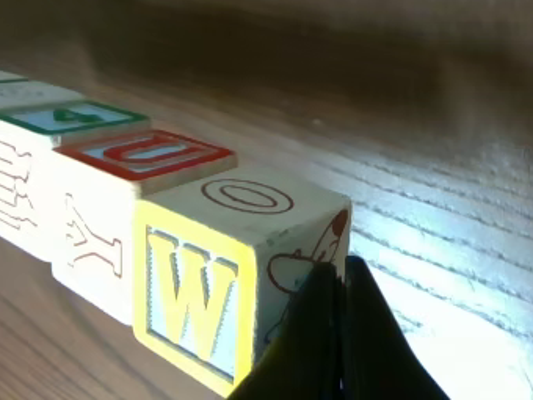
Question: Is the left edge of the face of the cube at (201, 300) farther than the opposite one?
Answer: yes

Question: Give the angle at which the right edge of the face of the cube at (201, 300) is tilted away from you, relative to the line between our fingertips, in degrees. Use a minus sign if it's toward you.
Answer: -30

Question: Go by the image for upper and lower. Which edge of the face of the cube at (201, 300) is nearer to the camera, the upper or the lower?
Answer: upper

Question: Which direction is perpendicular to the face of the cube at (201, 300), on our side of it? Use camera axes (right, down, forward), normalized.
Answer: x=-0.60, y=0.22, z=-0.77

